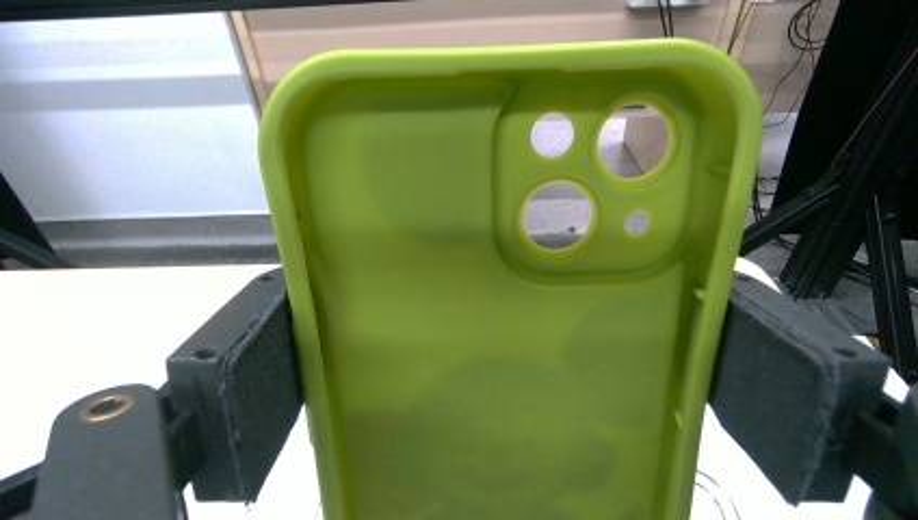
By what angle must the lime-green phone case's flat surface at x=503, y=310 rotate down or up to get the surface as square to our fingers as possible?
Turn it 1 degree up.
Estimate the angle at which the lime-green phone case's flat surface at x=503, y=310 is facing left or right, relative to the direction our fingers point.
0 degrees.
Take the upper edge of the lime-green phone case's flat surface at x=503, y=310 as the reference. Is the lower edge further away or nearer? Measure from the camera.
Further away.
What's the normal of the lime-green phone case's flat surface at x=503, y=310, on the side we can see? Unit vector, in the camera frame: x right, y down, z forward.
x=0.01, y=0.33, z=-0.95
